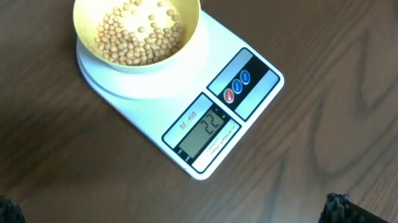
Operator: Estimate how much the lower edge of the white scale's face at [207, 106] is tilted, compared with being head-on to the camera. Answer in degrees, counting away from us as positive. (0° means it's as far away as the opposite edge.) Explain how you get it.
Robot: Normal (right, down, forward): (0.17, -0.24, -0.96)
Result: -15
